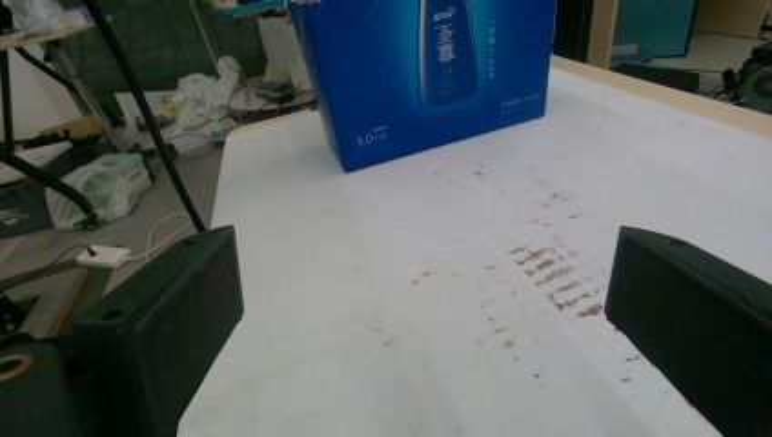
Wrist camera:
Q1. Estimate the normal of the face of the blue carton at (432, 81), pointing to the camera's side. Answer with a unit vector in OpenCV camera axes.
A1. (0.30, 0.52, -0.80)

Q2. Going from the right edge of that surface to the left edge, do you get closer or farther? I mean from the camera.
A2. closer

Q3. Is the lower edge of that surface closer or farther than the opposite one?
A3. farther

